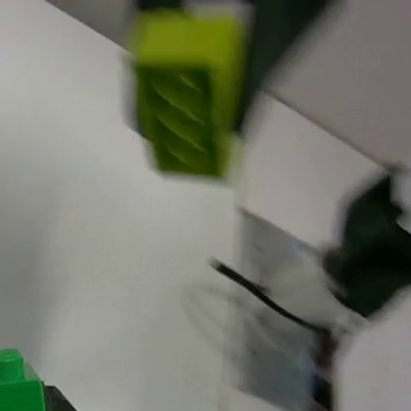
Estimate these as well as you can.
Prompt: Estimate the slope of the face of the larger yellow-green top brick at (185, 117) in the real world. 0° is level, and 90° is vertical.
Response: 88 degrees.

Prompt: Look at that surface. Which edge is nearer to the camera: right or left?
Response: Right.

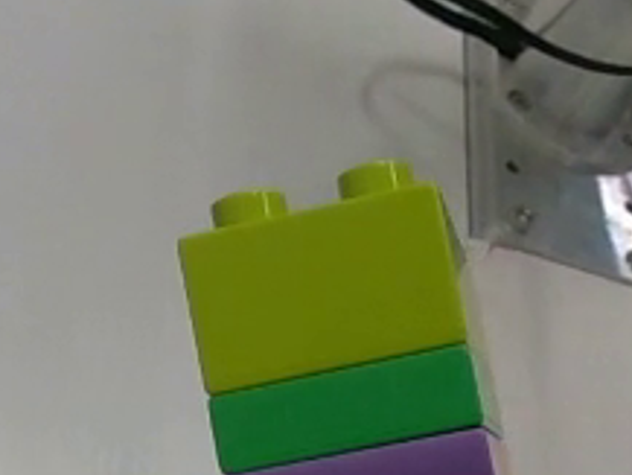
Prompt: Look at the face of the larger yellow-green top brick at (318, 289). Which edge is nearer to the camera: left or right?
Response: Right.

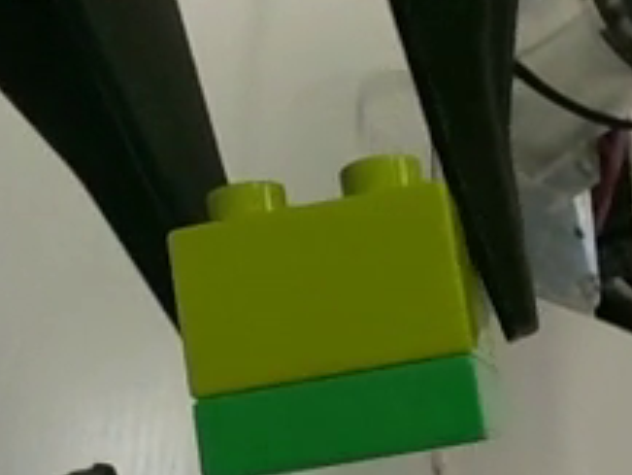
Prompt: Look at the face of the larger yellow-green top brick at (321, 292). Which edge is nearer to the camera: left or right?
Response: Right.

